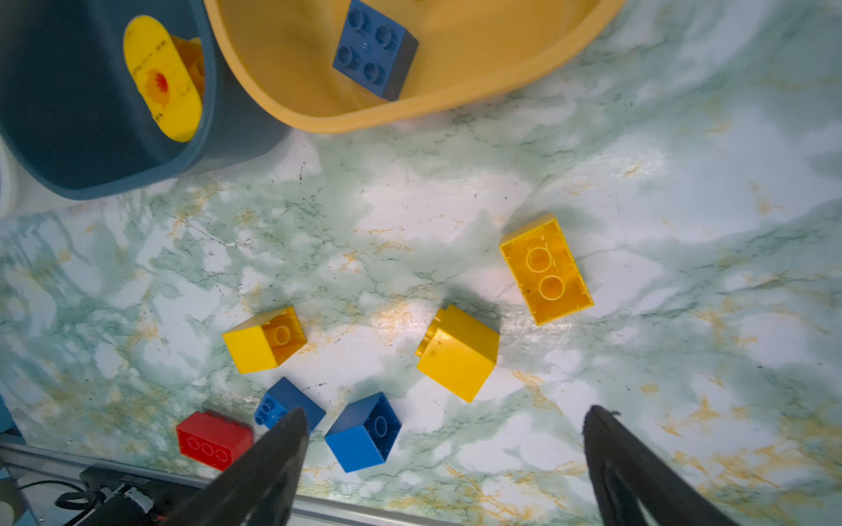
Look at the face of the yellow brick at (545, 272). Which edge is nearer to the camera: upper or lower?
The upper edge.
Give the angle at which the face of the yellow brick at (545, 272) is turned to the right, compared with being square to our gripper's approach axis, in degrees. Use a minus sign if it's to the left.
-16
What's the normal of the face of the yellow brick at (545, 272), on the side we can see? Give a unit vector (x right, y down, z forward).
x=-0.33, y=0.25, z=-0.91
